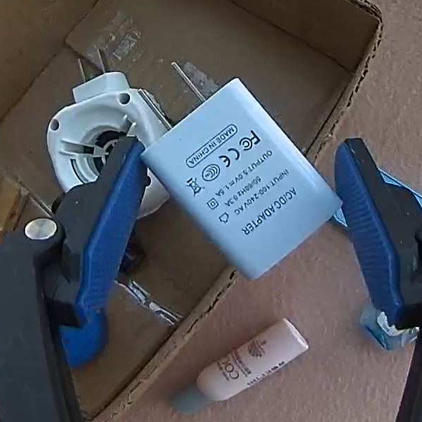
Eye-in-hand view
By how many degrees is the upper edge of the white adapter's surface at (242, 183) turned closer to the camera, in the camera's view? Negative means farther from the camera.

3

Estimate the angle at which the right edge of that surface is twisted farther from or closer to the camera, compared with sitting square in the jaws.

Farther by 1°.

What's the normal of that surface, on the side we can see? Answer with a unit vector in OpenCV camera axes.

x=-0.04, y=0.12, z=-0.99

